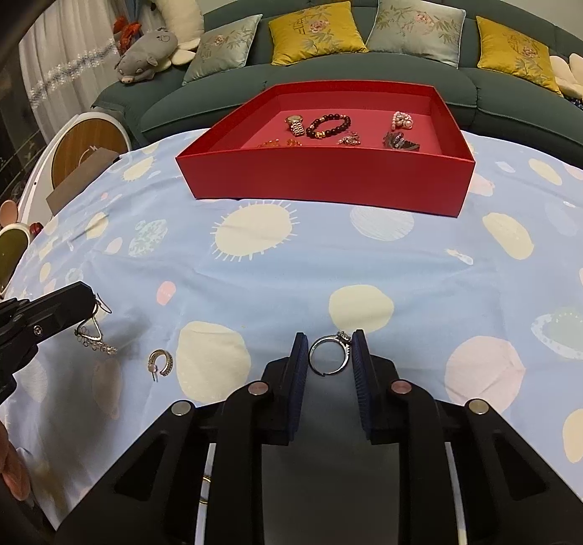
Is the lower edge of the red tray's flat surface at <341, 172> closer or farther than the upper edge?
Farther.
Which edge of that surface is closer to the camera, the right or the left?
Right.
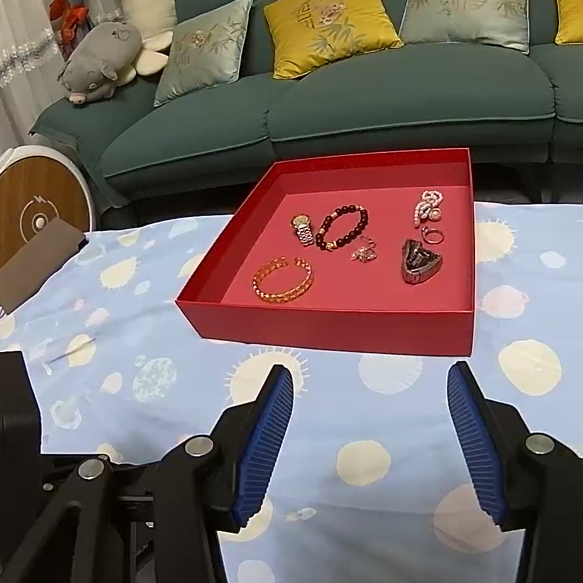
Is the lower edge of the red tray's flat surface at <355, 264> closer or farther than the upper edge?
Closer.
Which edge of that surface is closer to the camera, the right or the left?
Right.
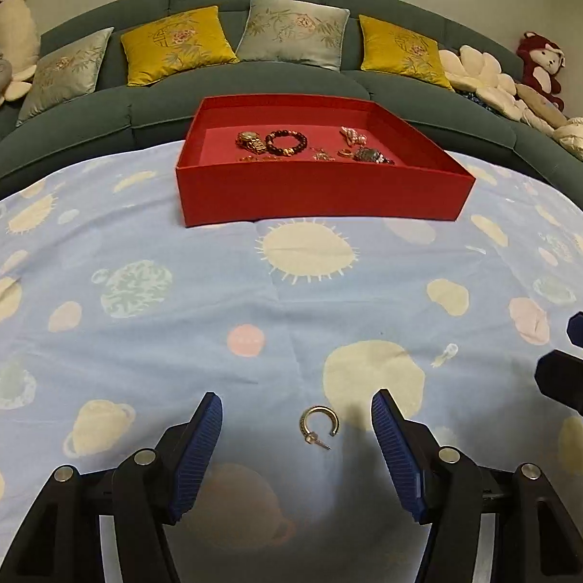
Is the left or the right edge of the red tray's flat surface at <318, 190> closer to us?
Left.
